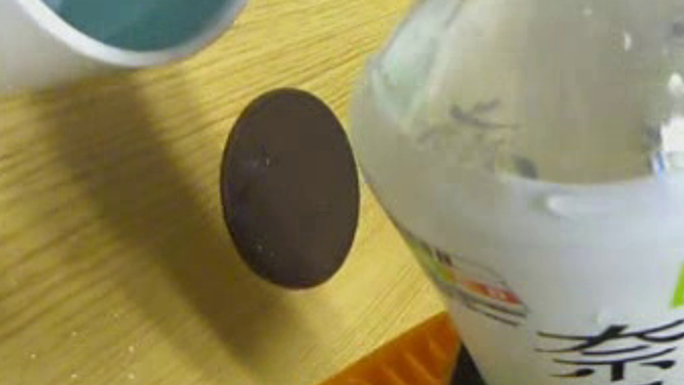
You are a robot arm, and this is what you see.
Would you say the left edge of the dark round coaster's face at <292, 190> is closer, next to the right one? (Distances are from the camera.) yes
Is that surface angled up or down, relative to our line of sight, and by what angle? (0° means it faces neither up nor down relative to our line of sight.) 2 deg down
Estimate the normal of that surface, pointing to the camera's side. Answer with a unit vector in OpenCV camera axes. x=0.76, y=0.01, z=-0.66
